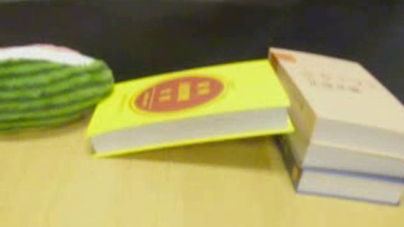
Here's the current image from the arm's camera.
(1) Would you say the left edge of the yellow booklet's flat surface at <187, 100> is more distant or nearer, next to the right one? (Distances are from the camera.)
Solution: More distant
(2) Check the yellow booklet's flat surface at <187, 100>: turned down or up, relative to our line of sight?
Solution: Up
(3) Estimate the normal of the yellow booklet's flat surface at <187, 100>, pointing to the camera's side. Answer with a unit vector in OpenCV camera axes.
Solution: [-0.22, -0.86, -0.47]
